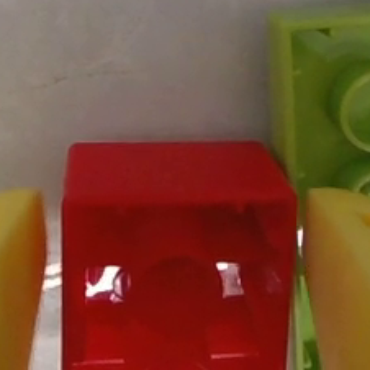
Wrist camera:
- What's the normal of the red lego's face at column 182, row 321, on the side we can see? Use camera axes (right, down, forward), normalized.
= [0.15, 0.37, -0.91]
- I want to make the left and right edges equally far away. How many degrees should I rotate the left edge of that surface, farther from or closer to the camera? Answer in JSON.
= {"turn": "farther", "degrees": 10}
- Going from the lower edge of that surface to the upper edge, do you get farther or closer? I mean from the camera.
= closer
